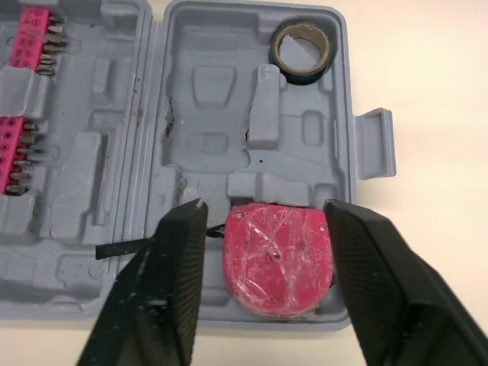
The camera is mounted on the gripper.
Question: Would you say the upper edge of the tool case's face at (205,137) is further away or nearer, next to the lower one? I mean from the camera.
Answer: further away

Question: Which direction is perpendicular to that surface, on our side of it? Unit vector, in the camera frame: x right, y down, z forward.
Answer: x=0.00, y=-0.23, z=-0.97

